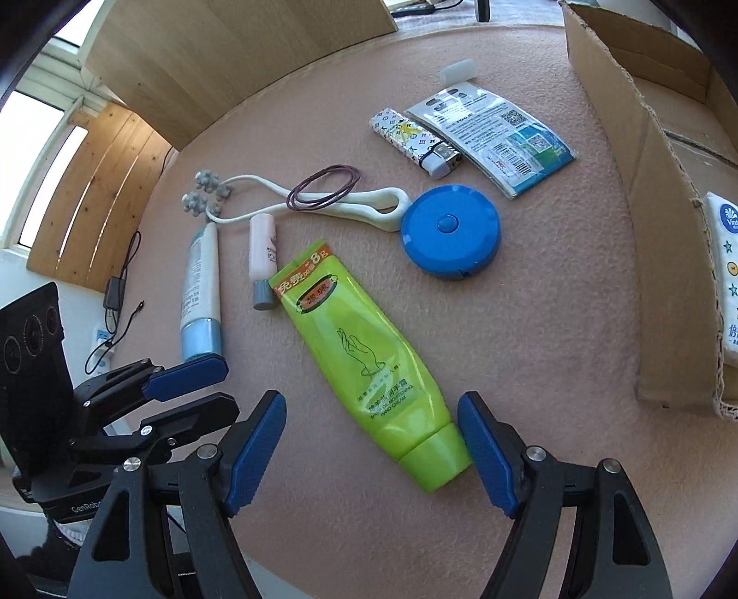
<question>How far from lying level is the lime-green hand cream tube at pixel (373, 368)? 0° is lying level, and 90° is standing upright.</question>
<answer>0°.</answer>
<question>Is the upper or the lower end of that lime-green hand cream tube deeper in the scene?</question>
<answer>The upper end.</answer>
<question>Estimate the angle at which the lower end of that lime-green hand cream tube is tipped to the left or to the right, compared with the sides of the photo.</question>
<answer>35° to the right.</answer>
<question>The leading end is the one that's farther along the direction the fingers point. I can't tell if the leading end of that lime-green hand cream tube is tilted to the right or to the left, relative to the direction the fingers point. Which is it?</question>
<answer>To the left.</answer>
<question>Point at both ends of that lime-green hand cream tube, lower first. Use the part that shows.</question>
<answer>(452, 478) and (297, 254)</answer>
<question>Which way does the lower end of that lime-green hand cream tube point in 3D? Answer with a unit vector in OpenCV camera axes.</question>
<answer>(0.53, 0.69, -0.50)</answer>
